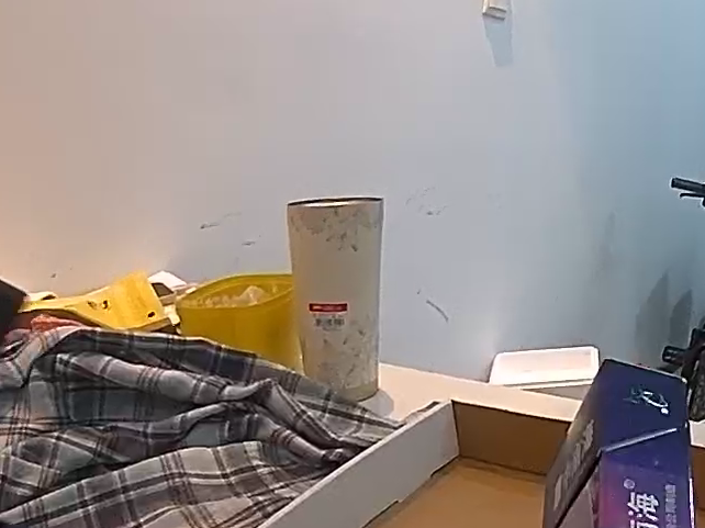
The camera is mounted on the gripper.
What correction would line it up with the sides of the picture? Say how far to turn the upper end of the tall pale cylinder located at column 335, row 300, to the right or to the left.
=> turn it 2 degrees right
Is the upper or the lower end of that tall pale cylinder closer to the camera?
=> upper
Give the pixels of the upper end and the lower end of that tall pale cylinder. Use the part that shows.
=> column 334, row 197 and column 340, row 404
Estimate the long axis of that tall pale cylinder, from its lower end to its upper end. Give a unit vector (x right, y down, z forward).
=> x=-0.03, y=-0.98, z=-0.19
